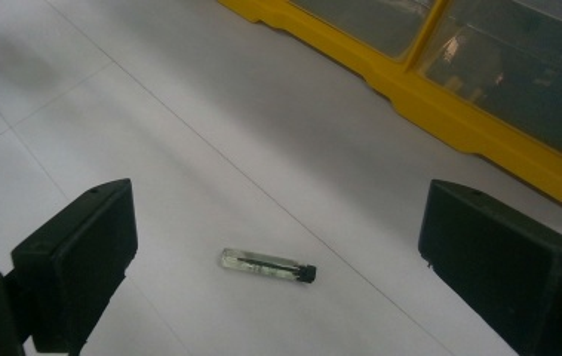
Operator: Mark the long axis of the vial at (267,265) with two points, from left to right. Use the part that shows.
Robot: (221,256) and (315,274)
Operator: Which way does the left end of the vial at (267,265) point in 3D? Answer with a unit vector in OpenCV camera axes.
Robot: x=-0.98, y=-0.12, z=0.15
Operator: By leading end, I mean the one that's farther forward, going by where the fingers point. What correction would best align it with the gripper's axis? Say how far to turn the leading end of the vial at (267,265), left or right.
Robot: turn it right by 74 degrees
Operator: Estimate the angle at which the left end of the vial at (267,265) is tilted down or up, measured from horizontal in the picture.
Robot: up by 11 degrees
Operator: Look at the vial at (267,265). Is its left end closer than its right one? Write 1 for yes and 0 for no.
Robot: 0
